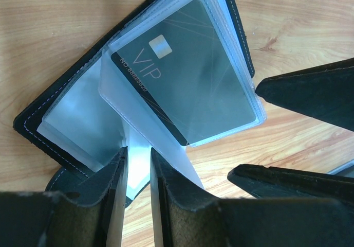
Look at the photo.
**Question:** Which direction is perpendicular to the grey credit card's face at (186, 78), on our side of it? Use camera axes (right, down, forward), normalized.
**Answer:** x=-0.01, y=0.66, z=-0.75

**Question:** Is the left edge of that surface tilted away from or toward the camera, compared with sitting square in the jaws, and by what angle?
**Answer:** Away from the camera by 8 degrees

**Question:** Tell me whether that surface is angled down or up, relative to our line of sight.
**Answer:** Down

